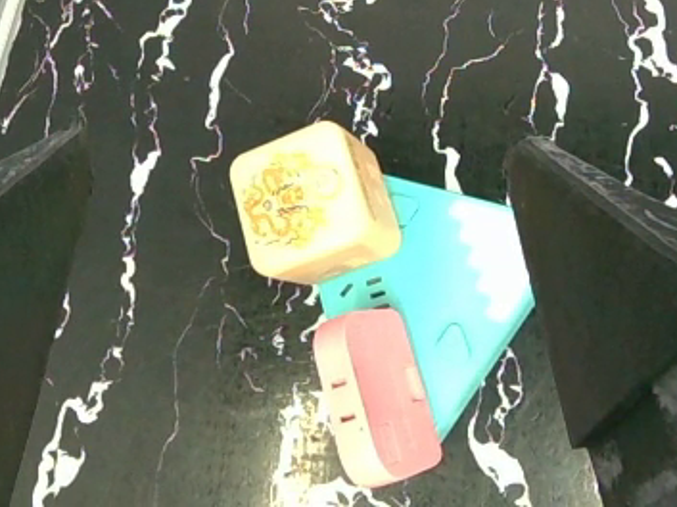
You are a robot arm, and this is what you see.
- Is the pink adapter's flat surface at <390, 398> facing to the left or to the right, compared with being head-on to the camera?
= Right
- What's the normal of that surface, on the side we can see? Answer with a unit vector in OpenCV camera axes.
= [0.80, -0.34, -0.50]
